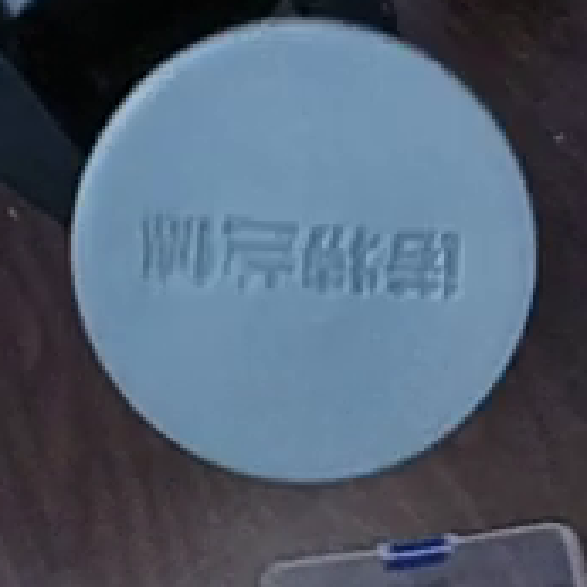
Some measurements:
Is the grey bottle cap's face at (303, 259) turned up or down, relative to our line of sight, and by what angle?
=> down by 8 degrees
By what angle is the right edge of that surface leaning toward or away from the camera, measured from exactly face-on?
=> toward by 3 degrees
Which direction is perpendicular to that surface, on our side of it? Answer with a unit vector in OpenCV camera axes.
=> [-0.06, 0.18, -0.98]
